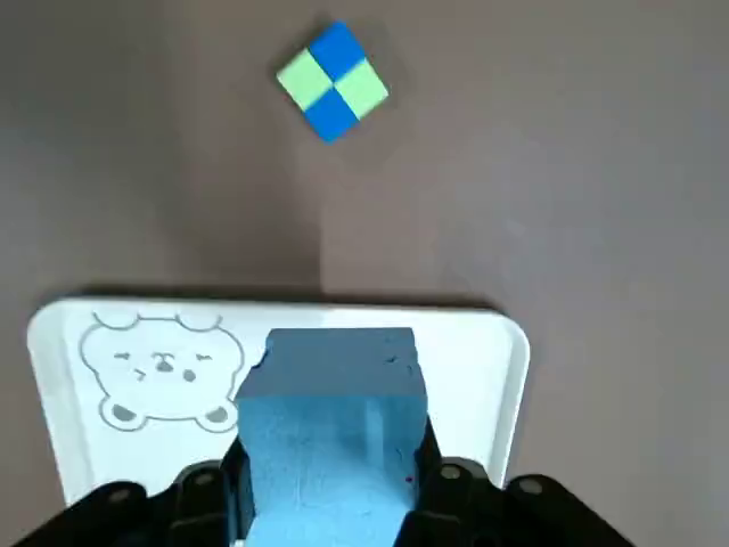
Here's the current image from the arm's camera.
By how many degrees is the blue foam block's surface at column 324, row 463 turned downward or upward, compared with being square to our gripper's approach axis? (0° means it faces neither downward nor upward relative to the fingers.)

0 degrees

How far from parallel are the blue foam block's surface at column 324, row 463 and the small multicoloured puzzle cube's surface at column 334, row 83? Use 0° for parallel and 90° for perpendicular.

13 degrees

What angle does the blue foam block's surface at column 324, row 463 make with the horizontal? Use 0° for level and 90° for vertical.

14 degrees

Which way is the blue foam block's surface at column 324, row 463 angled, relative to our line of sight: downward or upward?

down

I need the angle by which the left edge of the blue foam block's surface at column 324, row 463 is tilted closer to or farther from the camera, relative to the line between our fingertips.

0 degrees

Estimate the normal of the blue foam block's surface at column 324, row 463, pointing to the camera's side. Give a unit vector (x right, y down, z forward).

[-0.01, 0.11, -0.99]

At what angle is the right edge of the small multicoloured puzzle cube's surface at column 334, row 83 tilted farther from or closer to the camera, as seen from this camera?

closer by 4 degrees

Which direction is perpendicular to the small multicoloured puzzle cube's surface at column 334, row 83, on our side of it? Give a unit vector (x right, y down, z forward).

[-0.01, 0.34, -0.94]

